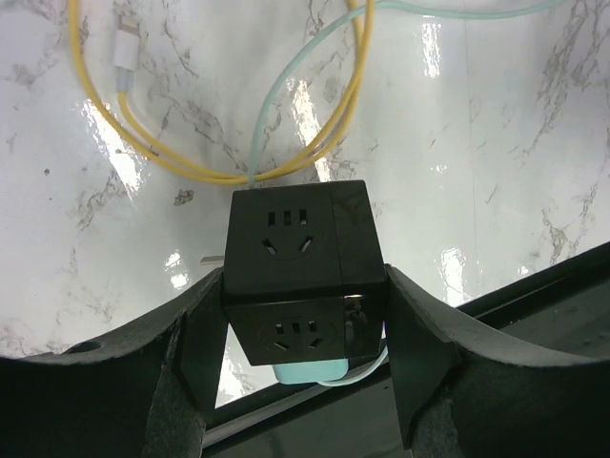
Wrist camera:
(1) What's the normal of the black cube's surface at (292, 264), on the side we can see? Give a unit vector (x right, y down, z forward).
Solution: (-0.05, -0.66, -0.75)
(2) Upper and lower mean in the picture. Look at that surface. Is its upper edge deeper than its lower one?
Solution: yes
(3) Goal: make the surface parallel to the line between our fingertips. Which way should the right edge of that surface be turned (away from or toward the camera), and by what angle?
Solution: turn it away from the camera by 2 degrees
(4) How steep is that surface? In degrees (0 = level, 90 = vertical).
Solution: 65 degrees
